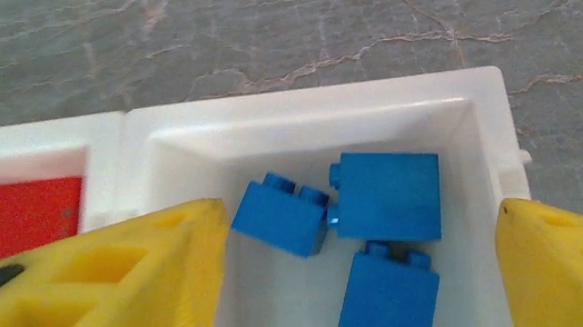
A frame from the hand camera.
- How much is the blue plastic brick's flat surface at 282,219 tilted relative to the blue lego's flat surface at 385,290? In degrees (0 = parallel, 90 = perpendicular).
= 4°.
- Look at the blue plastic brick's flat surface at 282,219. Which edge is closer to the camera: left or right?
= Right.
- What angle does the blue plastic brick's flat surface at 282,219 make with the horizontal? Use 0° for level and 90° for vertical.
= 5°.
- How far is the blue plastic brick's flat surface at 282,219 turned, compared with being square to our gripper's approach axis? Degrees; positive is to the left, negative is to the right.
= 4
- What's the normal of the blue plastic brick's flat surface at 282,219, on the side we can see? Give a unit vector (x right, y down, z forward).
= (-0.20, -0.09, -0.98)
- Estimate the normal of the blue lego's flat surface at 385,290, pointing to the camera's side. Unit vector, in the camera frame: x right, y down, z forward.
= (-0.23, -0.14, -0.96)
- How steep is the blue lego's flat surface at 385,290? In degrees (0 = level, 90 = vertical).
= 1°.
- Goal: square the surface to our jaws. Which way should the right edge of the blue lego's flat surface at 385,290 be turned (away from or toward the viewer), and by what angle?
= Turn it away from the viewer by 5°.
